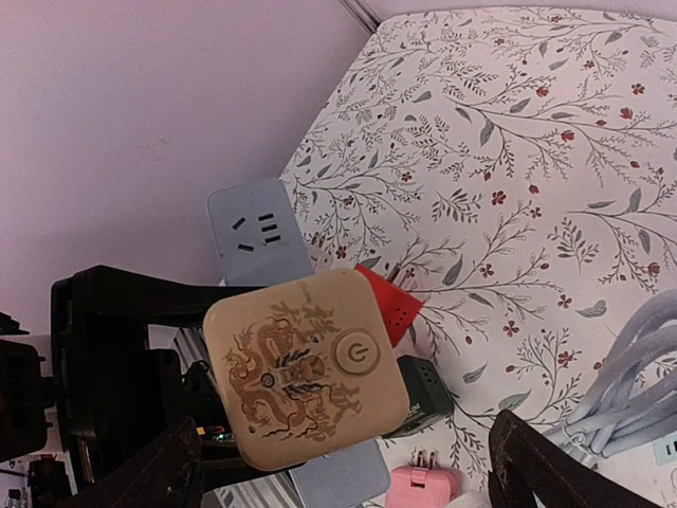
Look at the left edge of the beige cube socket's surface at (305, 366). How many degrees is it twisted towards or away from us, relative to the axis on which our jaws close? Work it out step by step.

Normal (right, down, forward): [0.14, -0.29, -0.95]
Line between the fingertips: [1.00, -0.02, -0.01]
Result: 9° towards us

